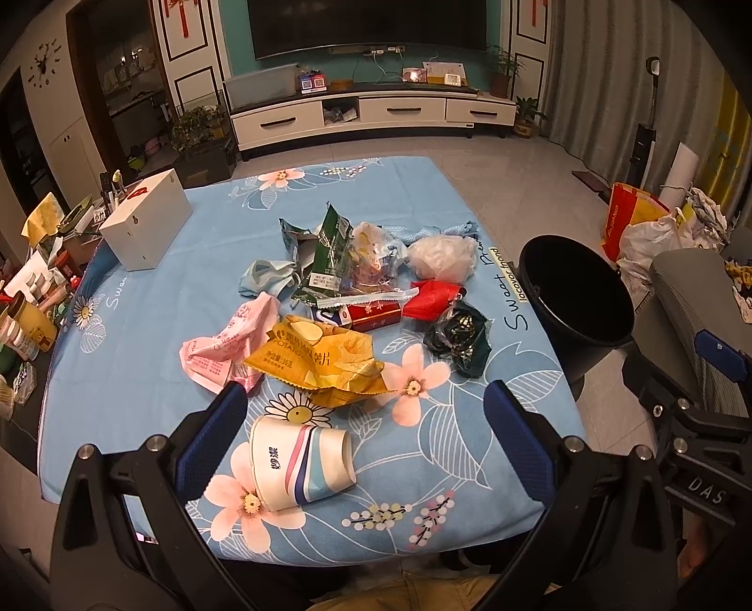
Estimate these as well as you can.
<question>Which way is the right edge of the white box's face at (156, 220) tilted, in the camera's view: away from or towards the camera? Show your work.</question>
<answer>Normal (right, down, forward): (1.00, 0.00, -0.04)
Result: Away</answer>
